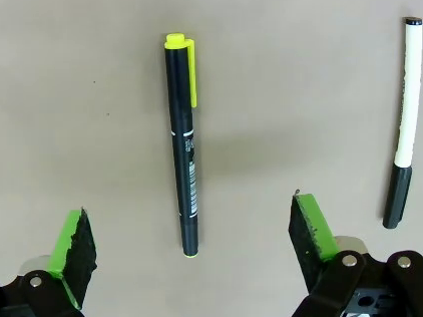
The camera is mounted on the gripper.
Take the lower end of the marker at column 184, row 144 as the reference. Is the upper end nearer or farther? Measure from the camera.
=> nearer
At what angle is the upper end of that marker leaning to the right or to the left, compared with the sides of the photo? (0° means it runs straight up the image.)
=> left by 4°
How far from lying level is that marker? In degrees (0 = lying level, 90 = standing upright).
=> 0°
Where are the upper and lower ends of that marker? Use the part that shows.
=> column 176, row 33 and column 191, row 256
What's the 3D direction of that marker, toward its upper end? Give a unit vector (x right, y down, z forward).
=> x=-0.02, y=-0.86, z=-0.51
